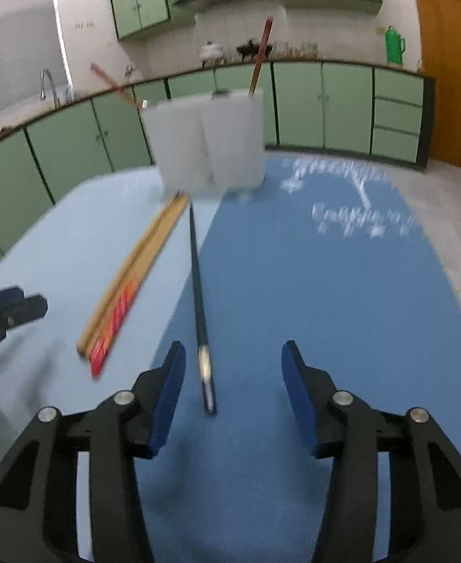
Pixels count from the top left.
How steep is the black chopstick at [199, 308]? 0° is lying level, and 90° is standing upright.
1 degree
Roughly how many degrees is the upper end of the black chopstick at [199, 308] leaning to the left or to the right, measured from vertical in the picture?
6 degrees left
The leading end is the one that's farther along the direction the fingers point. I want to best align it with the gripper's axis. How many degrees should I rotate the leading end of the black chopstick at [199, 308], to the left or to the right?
Turn it 11 degrees right
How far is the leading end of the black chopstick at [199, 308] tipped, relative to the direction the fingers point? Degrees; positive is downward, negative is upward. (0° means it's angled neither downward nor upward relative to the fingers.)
-28
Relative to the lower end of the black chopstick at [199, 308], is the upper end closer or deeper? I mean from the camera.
Deeper
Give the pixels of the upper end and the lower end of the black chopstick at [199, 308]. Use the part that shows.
[190, 201] and [211, 414]
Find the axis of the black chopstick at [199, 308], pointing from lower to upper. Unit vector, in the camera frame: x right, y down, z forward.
x=-0.15, y=-0.67, z=0.73
